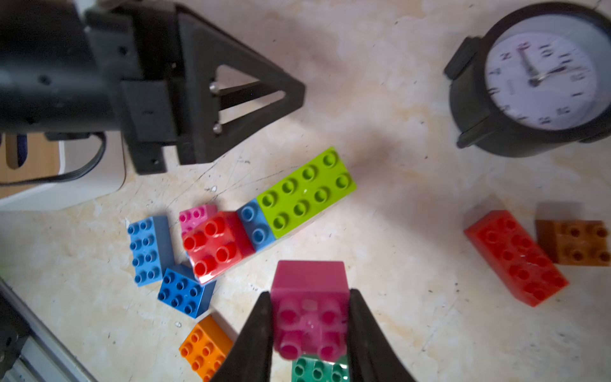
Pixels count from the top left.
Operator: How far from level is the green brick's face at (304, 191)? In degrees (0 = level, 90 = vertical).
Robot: 6°
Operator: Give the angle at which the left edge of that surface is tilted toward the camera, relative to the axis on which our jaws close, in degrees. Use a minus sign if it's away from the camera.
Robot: -5
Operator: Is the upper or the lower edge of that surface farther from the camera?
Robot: The upper edge
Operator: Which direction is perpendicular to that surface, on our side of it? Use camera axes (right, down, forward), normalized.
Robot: [-0.10, -0.15, -0.98]
